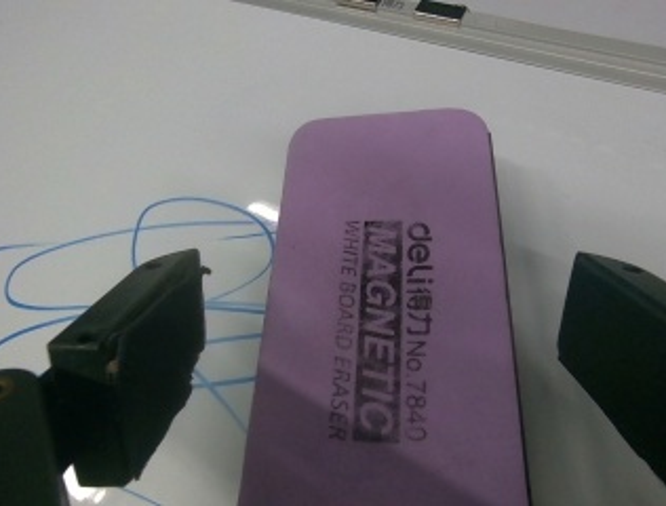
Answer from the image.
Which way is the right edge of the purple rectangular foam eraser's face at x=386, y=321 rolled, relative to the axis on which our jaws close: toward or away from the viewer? Toward.
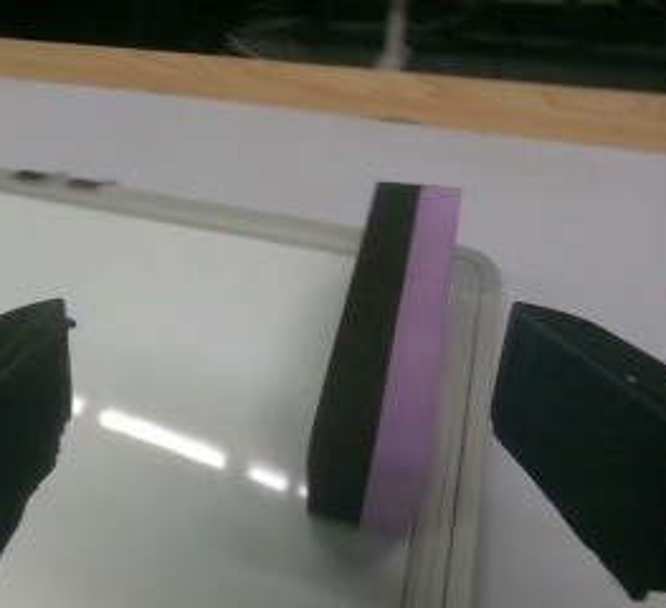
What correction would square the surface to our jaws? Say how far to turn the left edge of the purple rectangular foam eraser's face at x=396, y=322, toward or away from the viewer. Turn it 6° toward the viewer.
